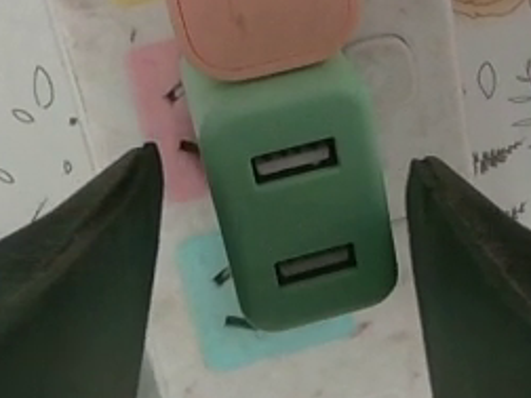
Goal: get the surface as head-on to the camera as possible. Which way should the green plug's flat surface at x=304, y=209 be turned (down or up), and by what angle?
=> Turn it up by 26 degrees.
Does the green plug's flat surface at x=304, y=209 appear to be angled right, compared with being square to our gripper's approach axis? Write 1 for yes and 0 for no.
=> 1
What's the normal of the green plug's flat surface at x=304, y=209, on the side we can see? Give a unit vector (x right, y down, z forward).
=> x=0.13, y=0.43, z=-0.90
